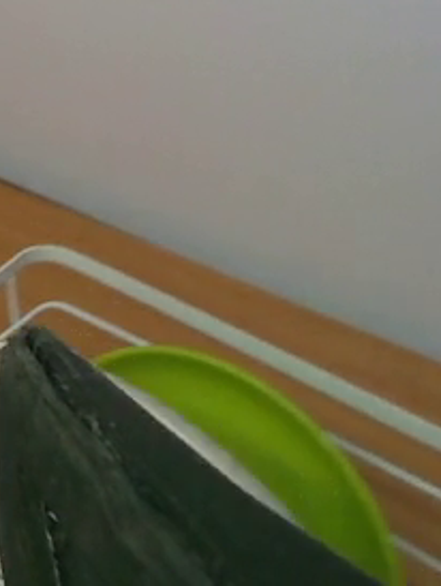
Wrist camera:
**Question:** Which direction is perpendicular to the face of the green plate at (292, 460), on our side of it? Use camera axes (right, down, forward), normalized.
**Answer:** x=-0.47, y=0.19, z=-0.86

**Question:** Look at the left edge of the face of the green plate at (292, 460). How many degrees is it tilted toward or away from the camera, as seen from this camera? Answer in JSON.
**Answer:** {"direction": "away", "degrees": 27}

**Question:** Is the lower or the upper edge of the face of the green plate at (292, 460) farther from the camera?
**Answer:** lower

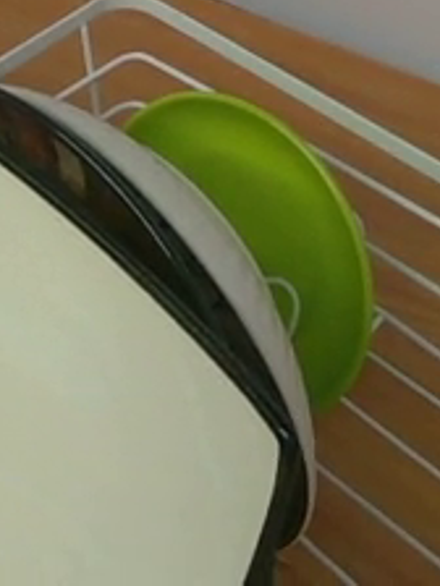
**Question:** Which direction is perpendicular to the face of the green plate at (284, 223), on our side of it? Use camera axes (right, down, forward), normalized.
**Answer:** x=-0.57, y=0.31, z=-0.76

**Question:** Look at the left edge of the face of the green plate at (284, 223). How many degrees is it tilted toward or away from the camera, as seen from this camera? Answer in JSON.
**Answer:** {"direction": "away", "degrees": 32}

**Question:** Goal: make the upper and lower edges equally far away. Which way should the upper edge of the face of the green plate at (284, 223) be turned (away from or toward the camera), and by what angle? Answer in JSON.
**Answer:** {"turn": "away", "degrees": 18}

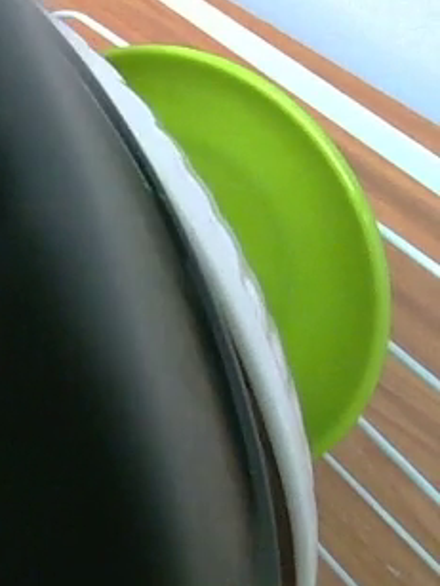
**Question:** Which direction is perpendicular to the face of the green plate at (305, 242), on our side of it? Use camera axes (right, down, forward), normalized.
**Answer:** x=-0.62, y=0.22, z=-0.75

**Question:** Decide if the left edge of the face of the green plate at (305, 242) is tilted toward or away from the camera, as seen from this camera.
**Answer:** away

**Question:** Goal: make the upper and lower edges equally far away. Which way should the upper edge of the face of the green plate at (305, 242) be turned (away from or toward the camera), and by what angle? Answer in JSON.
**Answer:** {"turn": "away", "degrees": 13}

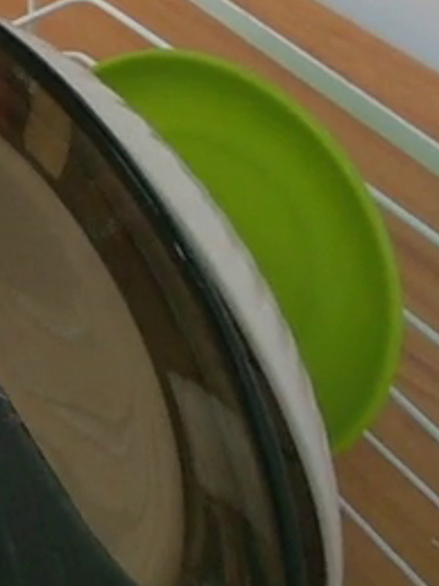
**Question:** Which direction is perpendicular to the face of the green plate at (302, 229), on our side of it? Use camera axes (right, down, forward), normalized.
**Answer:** x=-0.59, y=0.25, z=-0.76

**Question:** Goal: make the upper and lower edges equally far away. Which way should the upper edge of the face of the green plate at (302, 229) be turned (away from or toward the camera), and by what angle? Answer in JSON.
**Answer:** {"turn": "away", "degrees": 14}

